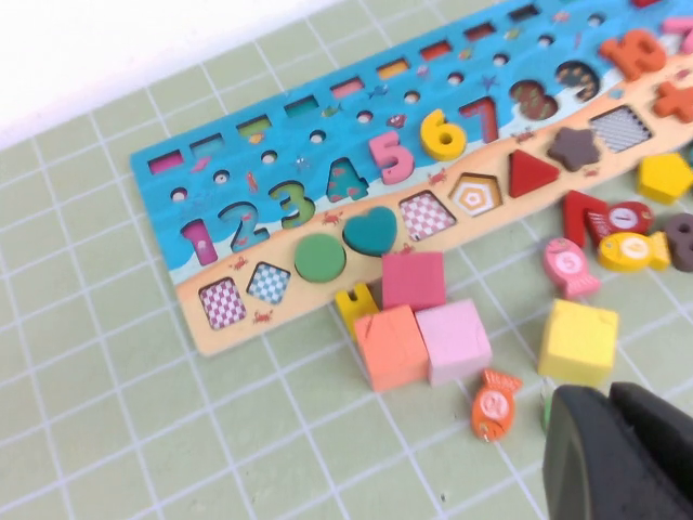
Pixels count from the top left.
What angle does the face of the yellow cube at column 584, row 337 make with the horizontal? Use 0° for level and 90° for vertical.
1°
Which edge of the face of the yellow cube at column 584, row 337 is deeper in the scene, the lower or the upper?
the upper edge
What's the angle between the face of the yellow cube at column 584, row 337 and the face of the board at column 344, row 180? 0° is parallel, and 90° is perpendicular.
2°
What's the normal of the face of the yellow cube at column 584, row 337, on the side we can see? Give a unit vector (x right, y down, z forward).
[-0.12, -0.47, -0.87]
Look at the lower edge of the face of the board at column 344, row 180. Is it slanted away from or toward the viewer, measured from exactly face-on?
toward the viewer
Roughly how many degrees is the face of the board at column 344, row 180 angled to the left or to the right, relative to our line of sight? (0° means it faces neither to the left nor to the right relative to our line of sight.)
7° to the left
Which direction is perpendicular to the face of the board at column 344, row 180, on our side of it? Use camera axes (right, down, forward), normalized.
[-0.09, -0.46, -0.88]
